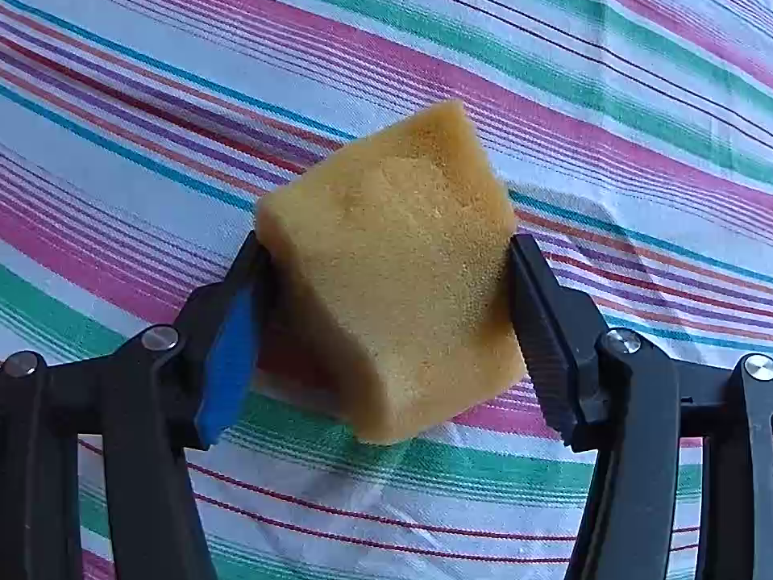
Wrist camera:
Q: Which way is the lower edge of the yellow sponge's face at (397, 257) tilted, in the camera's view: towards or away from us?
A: towards
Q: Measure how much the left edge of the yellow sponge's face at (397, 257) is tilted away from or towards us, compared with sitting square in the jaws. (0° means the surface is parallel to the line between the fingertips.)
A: 16° towards
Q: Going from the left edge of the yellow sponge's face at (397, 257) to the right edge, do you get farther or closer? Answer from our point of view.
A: farther
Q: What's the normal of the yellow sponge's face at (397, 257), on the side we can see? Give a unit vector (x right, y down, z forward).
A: (0.28, -0.11, -0.95)
